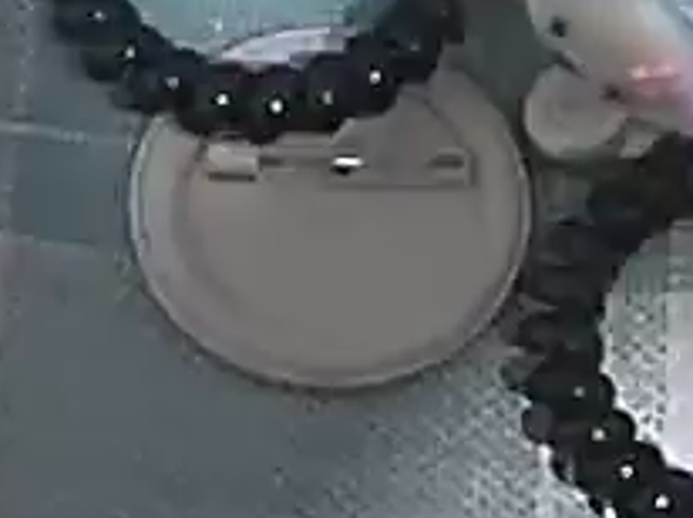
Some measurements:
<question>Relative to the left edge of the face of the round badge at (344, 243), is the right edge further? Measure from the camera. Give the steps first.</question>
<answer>Normal (right, down, forward): (0.15, -0.19, -0.97)
Result: yes</answer>
